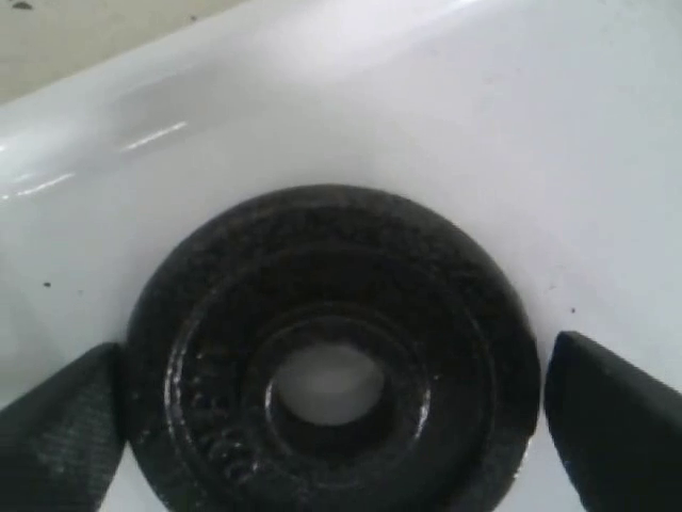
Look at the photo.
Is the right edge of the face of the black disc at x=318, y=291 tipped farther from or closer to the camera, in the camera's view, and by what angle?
0 degrees.
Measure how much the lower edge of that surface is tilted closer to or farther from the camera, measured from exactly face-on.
9 degrees farther from the camera.
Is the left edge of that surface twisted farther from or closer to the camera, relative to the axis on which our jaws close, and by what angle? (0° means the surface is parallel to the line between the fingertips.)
1 degree closer to the camera.
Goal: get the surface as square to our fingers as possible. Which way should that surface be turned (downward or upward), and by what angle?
Turn it 18 degrees downward.
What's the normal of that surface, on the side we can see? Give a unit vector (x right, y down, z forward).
(0.04, 0.08, -1.00)
